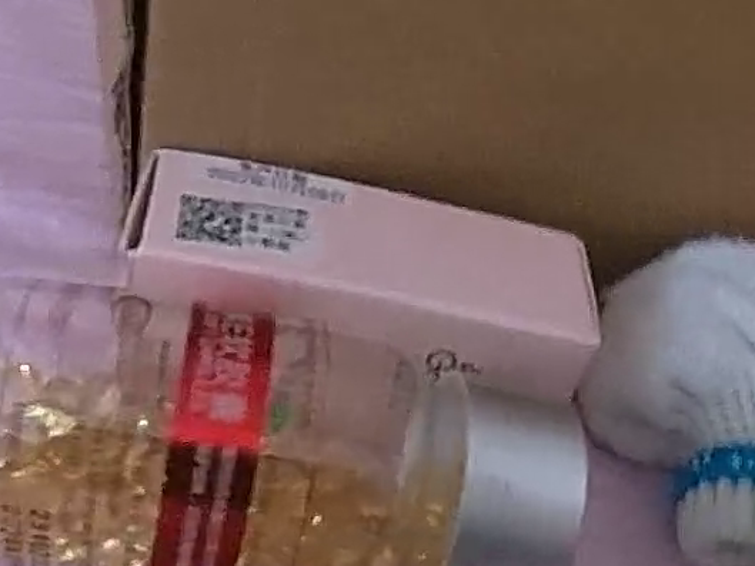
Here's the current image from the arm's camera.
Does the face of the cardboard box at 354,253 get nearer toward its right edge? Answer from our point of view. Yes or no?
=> no
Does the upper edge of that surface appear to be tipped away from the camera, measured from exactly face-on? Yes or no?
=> yes
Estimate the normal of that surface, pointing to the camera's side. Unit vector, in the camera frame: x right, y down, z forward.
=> (0.25, -0.69, -0.68)
